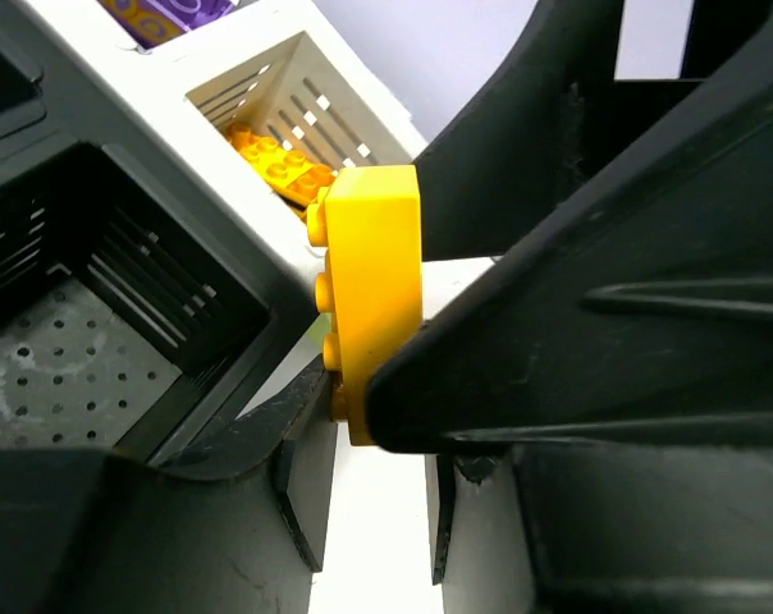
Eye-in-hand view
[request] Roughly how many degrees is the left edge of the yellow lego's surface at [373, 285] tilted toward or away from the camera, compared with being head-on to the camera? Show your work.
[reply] Normal (right, down, forward): (-0.03, 0.43, -0.90)
Result: Away from the camera by 3 degrees
